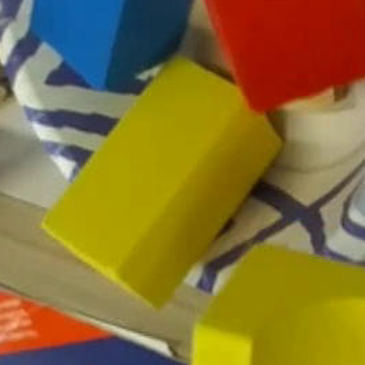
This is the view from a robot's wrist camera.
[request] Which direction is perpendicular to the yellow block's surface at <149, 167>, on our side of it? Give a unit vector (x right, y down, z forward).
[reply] x=-0.33, y=-0.37, z=-0.87
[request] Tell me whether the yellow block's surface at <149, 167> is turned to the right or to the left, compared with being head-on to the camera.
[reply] Left
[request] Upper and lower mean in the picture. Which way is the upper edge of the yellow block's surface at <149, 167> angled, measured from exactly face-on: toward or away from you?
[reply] Away
